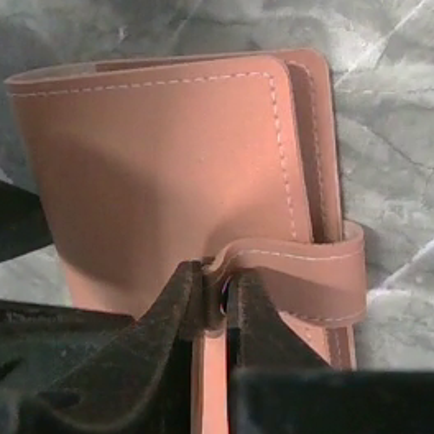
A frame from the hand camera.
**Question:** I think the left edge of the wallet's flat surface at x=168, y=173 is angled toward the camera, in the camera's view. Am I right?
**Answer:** no

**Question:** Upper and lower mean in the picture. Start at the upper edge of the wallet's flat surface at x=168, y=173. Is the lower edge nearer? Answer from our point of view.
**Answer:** no

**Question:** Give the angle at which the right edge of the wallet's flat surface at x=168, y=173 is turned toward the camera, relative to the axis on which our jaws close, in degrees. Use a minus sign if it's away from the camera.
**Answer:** 18

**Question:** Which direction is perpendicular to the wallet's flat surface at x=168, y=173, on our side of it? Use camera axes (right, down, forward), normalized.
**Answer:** (-0.35, 0.44, -0.83)

